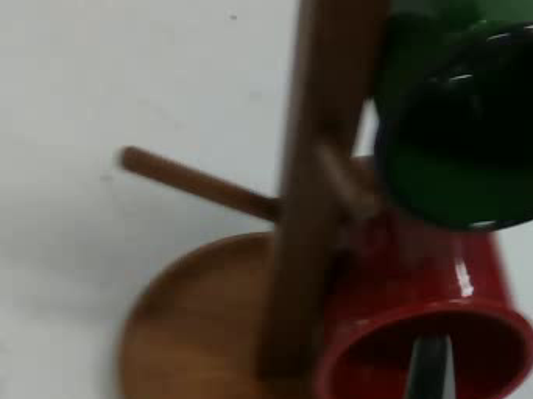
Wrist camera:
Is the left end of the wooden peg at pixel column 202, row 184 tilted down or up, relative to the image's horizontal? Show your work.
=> Ends: left column 120, row 153; right column 279, row 214
Result: up
